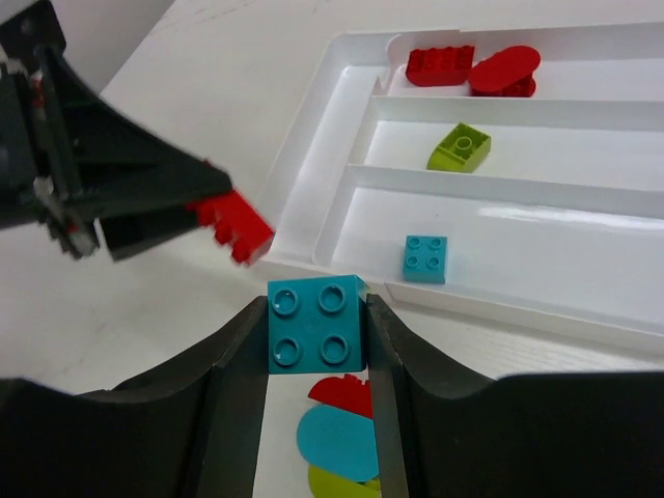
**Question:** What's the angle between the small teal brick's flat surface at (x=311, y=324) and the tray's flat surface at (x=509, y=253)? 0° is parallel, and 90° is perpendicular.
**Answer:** 18 degrees

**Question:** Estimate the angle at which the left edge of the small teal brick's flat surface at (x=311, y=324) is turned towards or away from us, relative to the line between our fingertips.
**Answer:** Away by 8 degrees

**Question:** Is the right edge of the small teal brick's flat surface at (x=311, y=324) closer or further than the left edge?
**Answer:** Closer

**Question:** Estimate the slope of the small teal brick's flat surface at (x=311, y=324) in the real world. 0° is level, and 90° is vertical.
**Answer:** 19 degrees

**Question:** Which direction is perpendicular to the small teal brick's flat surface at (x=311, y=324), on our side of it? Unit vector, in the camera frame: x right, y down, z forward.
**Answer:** [-0.16, -0.18, -0.97]

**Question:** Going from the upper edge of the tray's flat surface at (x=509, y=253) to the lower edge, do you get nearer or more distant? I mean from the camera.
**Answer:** Nearer

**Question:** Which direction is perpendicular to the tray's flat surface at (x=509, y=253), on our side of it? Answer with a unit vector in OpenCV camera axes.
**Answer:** [-0.30, -0.44, -0.85]

